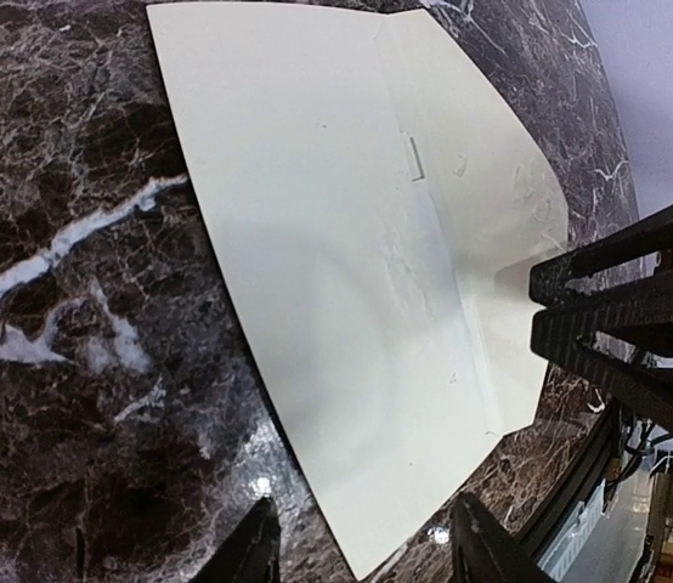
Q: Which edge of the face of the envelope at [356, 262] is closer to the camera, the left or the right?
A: the left edge
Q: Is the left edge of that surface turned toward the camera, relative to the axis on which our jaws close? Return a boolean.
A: true
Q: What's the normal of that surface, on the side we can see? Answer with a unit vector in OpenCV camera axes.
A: [0.59, -0.04, -0.81]
